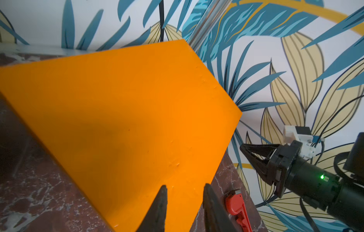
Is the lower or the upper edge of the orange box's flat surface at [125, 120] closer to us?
The lower edge.

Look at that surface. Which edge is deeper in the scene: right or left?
The right edge.

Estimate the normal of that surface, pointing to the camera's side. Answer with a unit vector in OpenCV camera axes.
x=0.53, y=-0.44, z=-0.73

